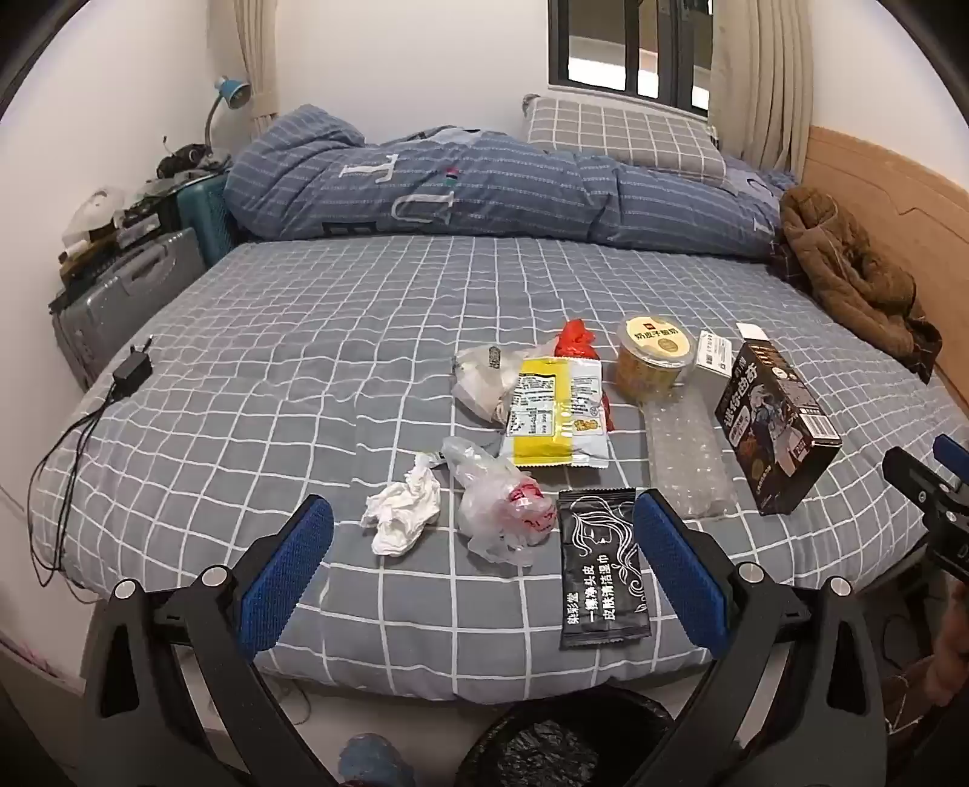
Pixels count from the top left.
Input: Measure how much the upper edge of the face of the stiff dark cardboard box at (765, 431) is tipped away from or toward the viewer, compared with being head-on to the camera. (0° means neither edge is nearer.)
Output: 6 degrees away from the viewer.
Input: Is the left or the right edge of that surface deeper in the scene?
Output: The left edge.
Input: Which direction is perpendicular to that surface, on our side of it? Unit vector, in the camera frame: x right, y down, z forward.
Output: x=-0.99, y=-0.10, z=0.05
